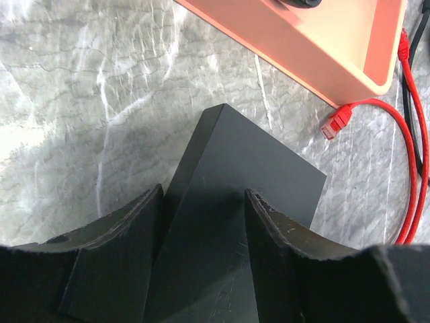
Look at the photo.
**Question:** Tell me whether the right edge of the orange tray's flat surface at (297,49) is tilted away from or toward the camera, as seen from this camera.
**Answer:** toward

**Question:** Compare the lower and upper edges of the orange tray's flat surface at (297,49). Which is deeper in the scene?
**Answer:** lower

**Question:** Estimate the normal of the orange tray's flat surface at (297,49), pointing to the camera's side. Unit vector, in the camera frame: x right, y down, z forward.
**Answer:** [-0.25, 0.95, -0.18]

